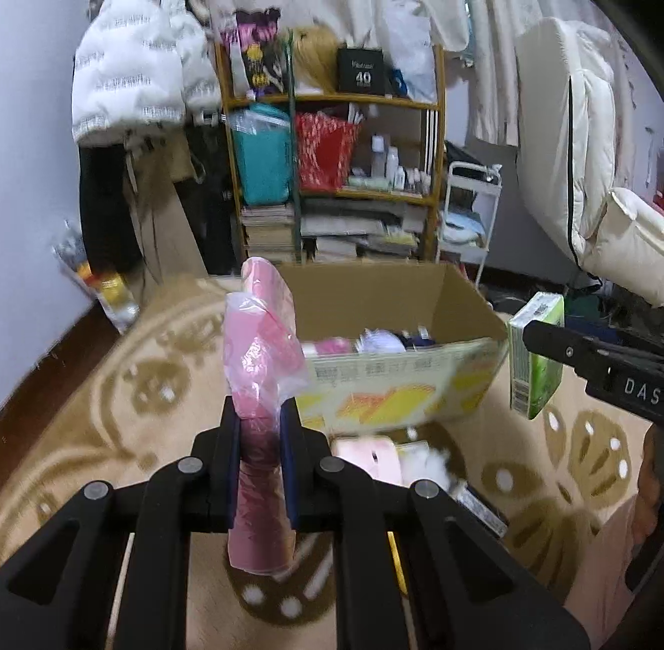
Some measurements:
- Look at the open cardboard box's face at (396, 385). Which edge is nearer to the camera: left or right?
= The left edge.
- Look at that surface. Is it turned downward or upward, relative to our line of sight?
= Downward.
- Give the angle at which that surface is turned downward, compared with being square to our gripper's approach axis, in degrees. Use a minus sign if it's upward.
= 24
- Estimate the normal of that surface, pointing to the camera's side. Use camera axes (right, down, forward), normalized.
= [0.19, 0.64, -0.75]
